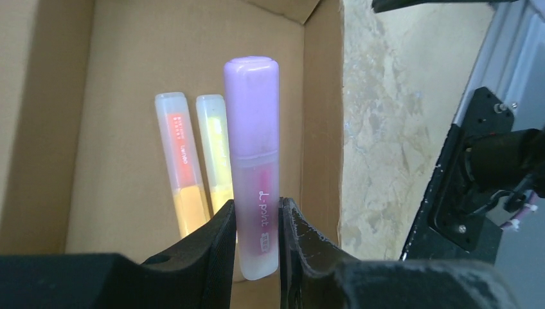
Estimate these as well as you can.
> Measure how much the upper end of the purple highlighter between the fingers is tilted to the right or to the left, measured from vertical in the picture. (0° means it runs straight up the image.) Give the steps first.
Ends: upper (250, 56); lower (258, 279)
Result: 2° left
